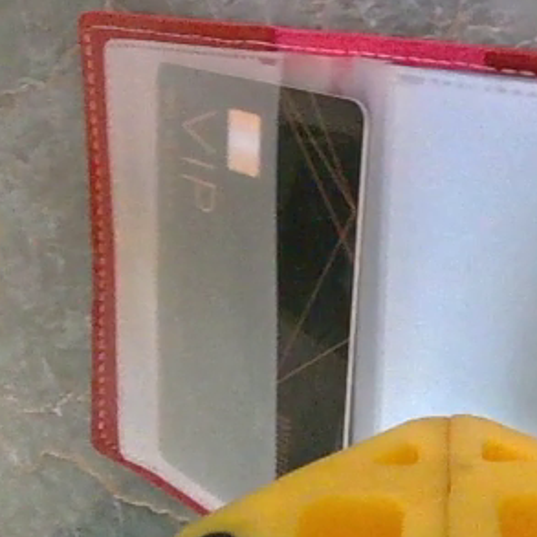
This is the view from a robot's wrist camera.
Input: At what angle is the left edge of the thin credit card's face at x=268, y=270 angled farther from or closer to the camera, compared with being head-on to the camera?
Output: 51 degrees farther.
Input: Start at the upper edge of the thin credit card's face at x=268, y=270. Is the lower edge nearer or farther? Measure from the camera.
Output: Farther.
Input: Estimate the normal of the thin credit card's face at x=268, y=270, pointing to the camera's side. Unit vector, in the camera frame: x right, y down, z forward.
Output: x=-0.75, y=0.24, z=-0.61
